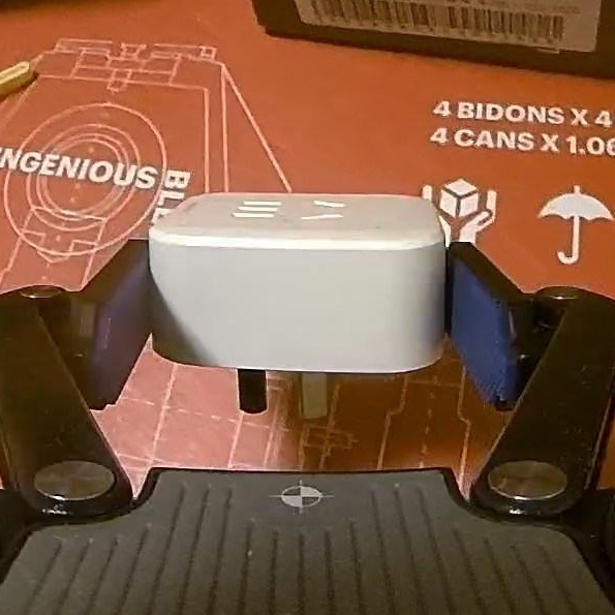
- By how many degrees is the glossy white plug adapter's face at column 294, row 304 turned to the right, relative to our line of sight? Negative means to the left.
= -10
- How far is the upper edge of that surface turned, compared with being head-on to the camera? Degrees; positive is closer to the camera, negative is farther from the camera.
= 25
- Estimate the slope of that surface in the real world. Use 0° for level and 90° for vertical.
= 43°
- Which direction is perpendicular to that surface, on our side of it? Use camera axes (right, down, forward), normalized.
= (-0.14, 0.42, -0.90)
